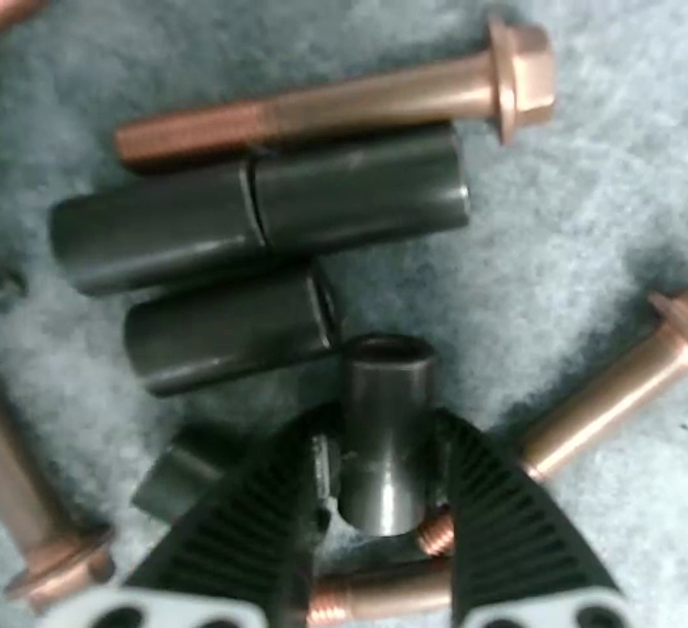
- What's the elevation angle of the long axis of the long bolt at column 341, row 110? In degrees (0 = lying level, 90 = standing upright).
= 5°.
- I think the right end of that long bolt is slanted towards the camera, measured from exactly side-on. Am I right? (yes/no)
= Yes.
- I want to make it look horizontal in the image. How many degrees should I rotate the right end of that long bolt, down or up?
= Turn it down by 9°.
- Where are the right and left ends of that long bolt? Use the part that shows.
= column 555, row 74 and column 116, row 147
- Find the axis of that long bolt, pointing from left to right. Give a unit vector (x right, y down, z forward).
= (0.96, -0.12, -0.25)
